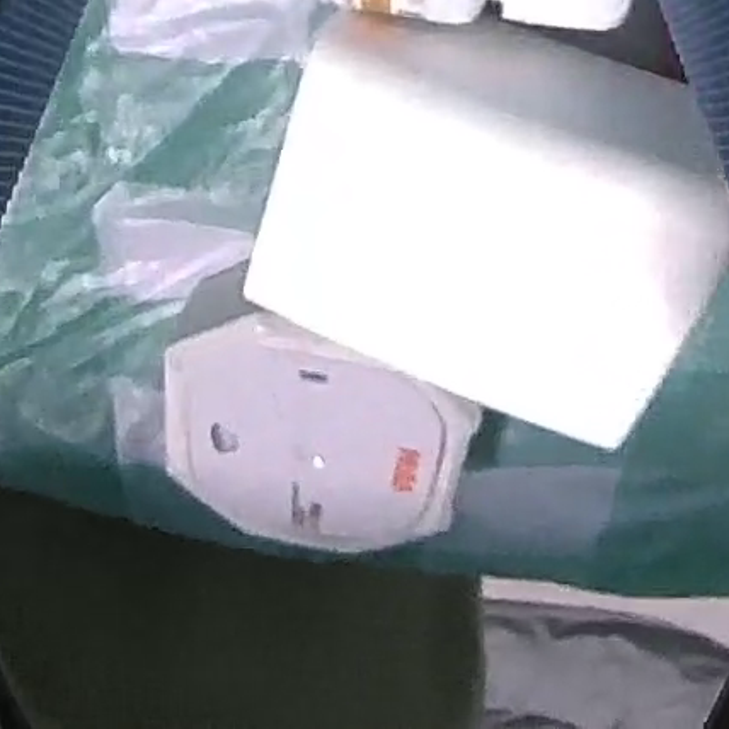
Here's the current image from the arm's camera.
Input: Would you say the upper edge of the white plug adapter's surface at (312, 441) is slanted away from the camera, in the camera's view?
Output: No.
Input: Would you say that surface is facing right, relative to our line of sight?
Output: No.
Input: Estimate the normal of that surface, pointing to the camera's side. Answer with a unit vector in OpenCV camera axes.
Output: x=-0.19, y=0.71, z=-0.68
